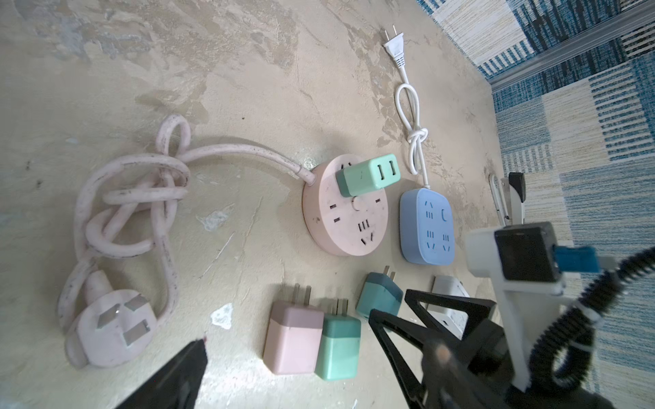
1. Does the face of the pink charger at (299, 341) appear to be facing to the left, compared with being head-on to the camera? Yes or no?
no
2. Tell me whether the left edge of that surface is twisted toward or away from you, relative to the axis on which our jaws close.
toward
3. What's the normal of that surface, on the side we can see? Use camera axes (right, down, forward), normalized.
(0.60, -0.11, -0.79)
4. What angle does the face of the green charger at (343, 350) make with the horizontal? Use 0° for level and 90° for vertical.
2°
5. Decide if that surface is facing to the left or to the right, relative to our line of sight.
right
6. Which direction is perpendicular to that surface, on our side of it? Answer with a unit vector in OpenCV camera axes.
(0.61, -0.11, -0.79)
